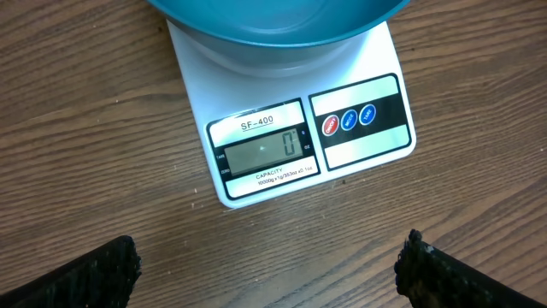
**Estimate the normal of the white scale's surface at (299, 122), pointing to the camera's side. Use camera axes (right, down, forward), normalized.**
x=0.11, y=0.05, z=-0.99

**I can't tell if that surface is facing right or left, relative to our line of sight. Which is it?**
Right.

